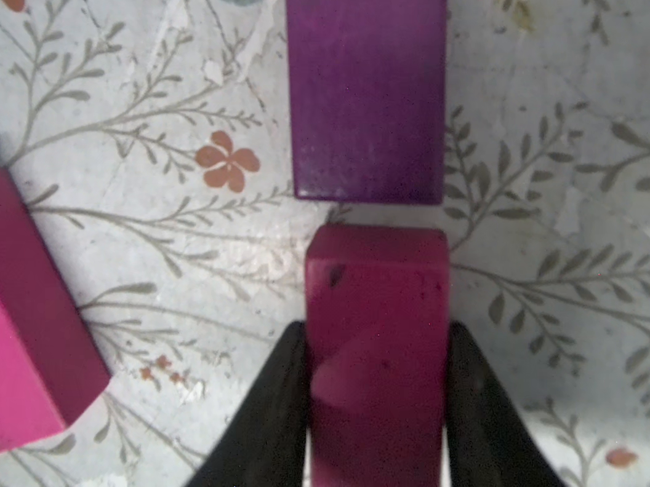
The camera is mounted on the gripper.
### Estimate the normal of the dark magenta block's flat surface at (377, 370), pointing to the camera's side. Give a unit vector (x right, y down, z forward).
x=-0.22, y=0.40, z=-0.89

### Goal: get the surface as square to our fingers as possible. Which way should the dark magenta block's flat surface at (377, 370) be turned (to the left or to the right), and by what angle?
Turn it right by 5 deg

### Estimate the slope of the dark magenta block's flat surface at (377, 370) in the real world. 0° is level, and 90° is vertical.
4 deg

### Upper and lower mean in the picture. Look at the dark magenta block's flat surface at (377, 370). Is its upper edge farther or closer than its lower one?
Closer

